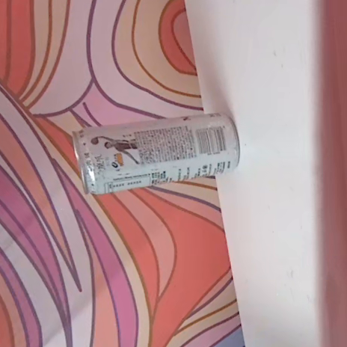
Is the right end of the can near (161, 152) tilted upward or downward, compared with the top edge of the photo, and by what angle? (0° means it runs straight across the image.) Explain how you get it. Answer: Ends: right (238, 142); left (78, 163)
Result: 7° upward.
